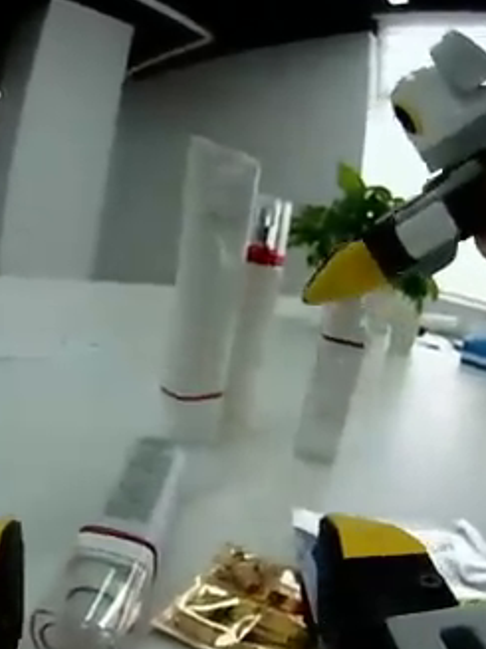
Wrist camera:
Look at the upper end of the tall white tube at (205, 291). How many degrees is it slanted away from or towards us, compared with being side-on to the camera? 7 degrees towards
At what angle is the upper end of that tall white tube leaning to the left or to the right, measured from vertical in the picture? 8 degrees right
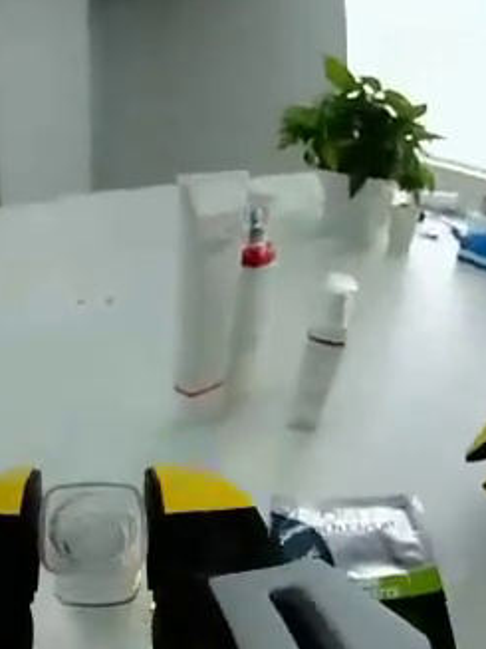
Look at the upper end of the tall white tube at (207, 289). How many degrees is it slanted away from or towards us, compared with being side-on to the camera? 28 degrees towards
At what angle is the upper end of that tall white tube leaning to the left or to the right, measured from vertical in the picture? 4 degrees right
